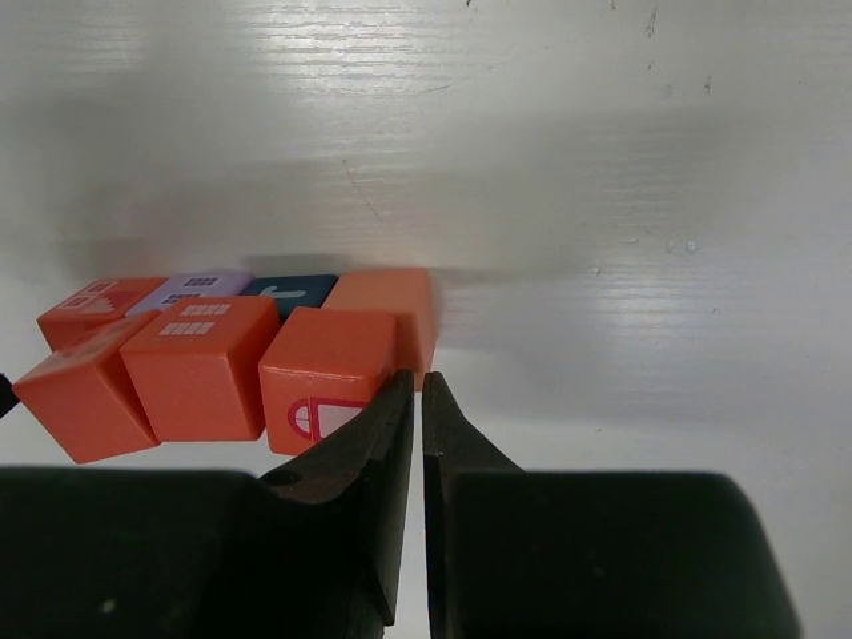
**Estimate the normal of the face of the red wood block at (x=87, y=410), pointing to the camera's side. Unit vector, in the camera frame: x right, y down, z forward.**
[-0.11, 0.47, -0.87]

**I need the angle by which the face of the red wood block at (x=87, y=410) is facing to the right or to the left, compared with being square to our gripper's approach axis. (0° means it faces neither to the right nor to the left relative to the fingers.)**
left by 5 degrees

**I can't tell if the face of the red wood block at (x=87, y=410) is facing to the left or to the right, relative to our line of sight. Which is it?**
left

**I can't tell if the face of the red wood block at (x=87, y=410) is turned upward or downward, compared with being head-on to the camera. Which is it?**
down

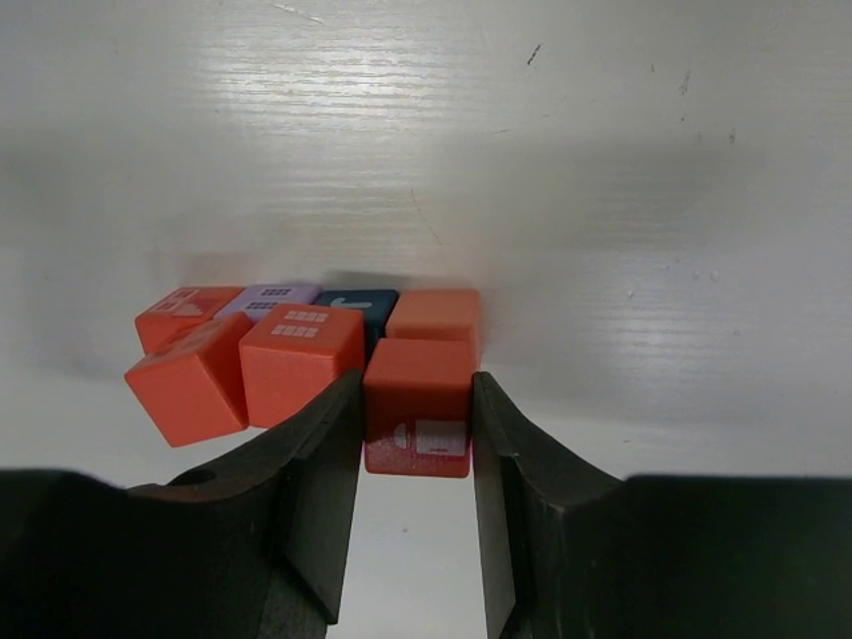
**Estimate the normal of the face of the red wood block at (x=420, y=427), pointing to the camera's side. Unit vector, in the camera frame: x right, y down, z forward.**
[-0.13, 0.33, -0.93]

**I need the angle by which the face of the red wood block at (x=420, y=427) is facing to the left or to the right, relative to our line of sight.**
left by 10 degrees

